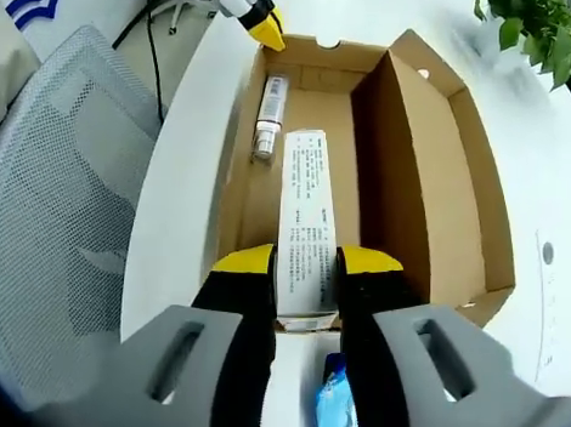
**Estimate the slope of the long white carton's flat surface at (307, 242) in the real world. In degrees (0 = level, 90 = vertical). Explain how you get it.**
Normal (right, down, forward): (-0.08, -0.43, -0.90)
Up: (0.04, -0.27, -0.96)
Result: 12°.

